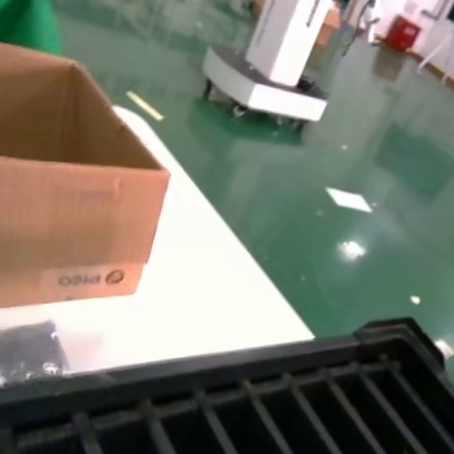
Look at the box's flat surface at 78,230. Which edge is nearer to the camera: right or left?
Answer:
the left edge
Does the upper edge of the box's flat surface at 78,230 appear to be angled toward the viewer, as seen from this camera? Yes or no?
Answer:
yes
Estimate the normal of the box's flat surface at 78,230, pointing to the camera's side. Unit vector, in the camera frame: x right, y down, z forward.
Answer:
[0.46, 0.60, -0.65]
